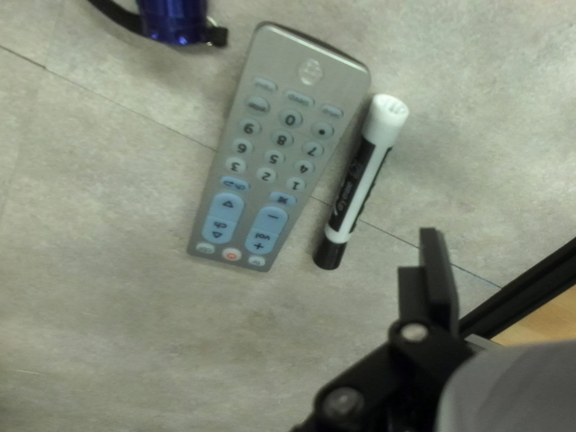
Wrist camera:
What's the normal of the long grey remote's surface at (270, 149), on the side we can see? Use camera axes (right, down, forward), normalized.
[-0.12, 0.73, -0.67]

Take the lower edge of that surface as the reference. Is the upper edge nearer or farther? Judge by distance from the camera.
nearer

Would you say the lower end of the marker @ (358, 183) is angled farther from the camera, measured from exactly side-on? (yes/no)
yes

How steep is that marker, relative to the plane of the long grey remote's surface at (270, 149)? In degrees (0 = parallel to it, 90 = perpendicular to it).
2 degrees

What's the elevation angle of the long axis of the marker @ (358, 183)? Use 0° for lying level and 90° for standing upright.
1 degree

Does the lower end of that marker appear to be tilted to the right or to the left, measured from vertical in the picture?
left

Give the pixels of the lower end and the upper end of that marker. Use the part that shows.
(323, 268) and (394, 97)

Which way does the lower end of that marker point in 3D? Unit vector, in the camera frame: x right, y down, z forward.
[-0.20, 0.68, 0.71]

